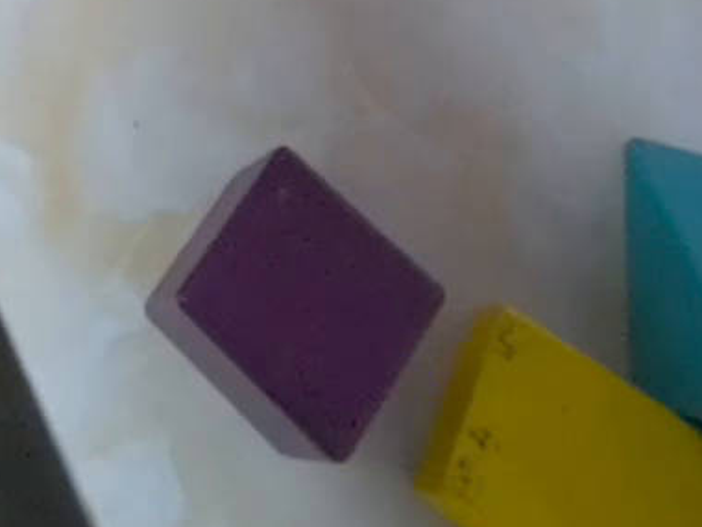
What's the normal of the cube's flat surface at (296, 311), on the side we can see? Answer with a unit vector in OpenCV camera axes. x=0.24, y=-0.13, z=-0.96
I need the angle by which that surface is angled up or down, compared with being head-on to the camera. 5° up.
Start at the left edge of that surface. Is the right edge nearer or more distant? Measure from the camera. More distant.
